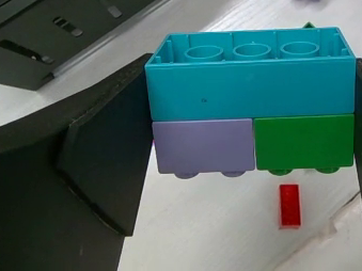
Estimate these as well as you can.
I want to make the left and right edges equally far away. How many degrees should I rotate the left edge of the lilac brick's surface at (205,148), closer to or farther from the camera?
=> turn it closer to the camera by 8°
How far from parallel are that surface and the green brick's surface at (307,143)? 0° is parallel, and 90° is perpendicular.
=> 2°
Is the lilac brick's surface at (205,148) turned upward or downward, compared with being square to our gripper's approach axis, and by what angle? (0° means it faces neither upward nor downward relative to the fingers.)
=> upward by 30°
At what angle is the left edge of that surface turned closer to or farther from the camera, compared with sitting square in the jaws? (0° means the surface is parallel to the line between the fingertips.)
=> closer to the camera by 2°
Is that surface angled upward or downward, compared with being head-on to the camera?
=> downward
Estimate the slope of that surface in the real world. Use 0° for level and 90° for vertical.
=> 36°
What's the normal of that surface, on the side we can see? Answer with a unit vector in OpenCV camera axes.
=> [-0.16, 0.59, -0.79]
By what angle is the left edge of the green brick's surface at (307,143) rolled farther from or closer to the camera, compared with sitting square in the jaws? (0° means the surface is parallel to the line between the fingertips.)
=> closer to the camera by 1°
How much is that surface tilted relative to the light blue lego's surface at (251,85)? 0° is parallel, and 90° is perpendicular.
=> 2°
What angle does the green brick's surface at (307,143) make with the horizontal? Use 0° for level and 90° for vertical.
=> 35°
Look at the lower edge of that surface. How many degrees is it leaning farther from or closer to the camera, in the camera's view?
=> farther from the camera by 36°
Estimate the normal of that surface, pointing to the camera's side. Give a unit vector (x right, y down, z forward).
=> [-0.17, 0.57, -0.81]
